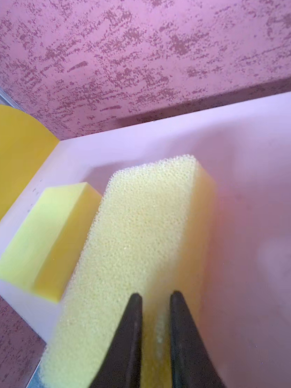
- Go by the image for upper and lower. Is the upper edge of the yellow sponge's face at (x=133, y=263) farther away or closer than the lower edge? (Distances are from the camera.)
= farther away
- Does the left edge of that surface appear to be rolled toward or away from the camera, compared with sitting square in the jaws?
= away from the camera
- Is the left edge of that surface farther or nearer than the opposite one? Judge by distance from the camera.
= farther
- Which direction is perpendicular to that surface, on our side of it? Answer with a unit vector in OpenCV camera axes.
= (-0.55, -0.51, -0.66)
